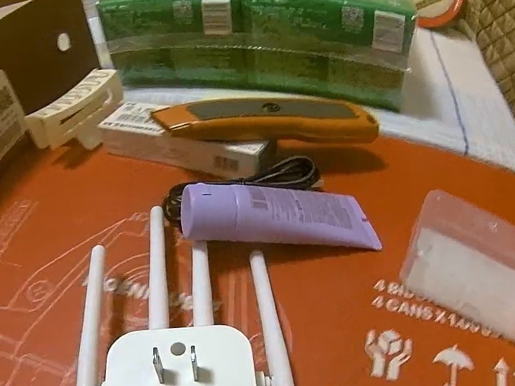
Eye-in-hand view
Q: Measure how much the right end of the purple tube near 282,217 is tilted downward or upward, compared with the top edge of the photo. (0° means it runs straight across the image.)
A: down by 5°
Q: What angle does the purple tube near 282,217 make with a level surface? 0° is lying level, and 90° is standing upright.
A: 16°
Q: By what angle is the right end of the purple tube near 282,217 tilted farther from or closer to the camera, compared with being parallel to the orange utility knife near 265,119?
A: farther by 12°
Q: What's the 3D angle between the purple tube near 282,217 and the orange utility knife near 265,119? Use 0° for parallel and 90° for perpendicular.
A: 13°
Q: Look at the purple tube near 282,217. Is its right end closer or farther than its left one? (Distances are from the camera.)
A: farther
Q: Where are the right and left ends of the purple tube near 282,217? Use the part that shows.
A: 383,228 and 180,211
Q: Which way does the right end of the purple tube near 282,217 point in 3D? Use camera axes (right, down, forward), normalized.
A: [0.95, 0.07, 0.31]
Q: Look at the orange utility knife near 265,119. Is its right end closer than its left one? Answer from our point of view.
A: no
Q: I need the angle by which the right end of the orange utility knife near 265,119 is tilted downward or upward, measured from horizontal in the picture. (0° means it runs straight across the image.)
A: 0°
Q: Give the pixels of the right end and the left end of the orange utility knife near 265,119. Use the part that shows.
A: 378,125 and 152,124
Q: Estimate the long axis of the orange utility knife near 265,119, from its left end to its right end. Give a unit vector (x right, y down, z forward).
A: [0.99, -0.02, 0.11]
